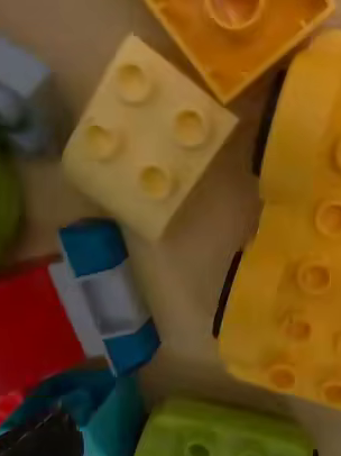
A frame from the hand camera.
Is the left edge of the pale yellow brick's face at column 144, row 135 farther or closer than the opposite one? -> Farther
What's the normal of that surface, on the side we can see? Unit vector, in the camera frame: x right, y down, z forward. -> x=-0.34, y=0.28, z=-0.90
